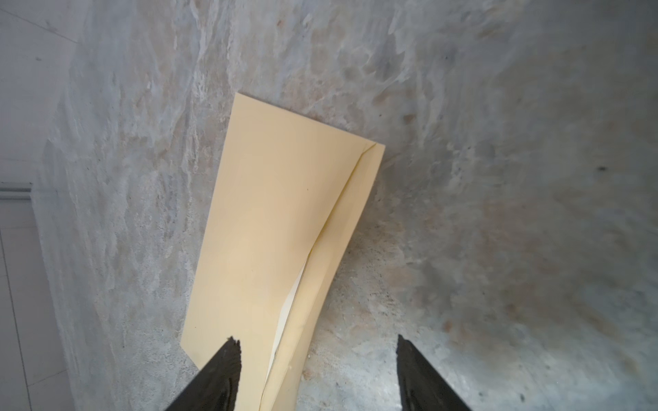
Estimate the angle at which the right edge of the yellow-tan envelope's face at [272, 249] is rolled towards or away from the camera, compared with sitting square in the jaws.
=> Towards the camera by 31 degrees
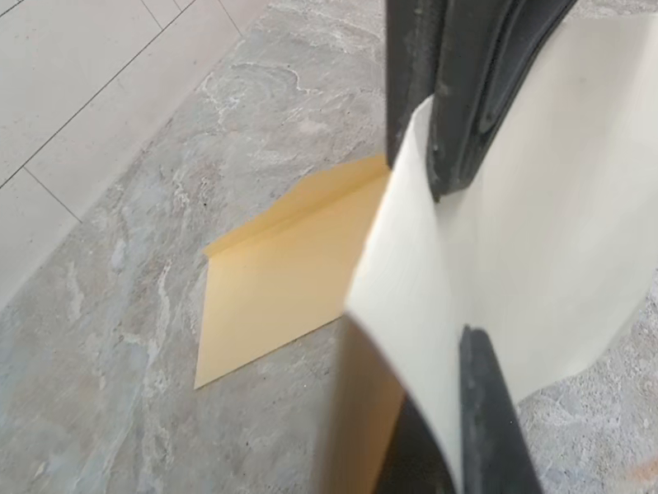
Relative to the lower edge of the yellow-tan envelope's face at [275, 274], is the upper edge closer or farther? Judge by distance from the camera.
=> Farther
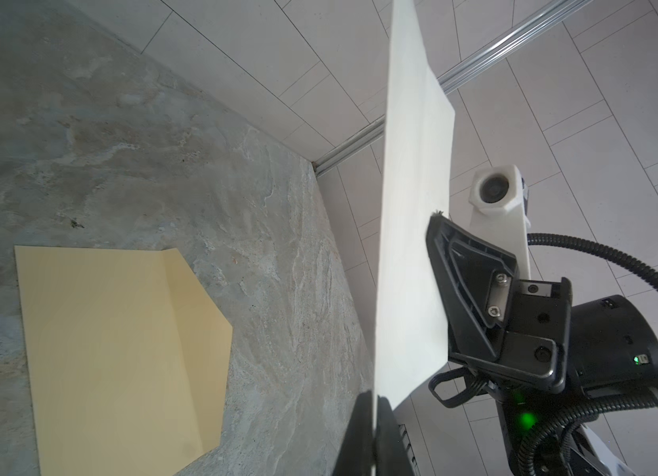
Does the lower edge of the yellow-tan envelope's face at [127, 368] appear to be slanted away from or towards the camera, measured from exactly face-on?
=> Towards the camera
